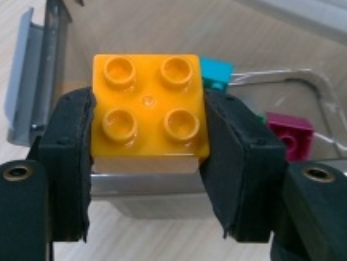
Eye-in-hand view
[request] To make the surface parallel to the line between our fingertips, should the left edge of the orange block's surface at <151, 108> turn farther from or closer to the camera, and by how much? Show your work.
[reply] Normal (right, down, forward): [0.13, -0.36, -0.92]
Line between the fingertips: [0.99, -0.01, 0.16]
Result: Turn it closer to the camera by 1 deg
